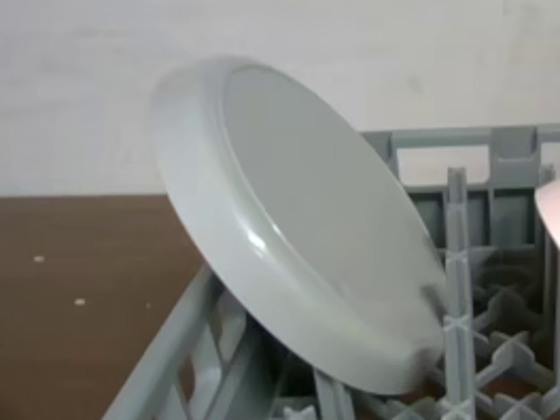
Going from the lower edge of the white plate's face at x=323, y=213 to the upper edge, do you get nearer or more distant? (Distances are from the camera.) More distant.
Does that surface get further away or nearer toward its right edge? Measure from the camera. Further away.
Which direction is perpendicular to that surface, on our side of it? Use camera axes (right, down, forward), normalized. x=0.72, y=-0.53, z=-0.46
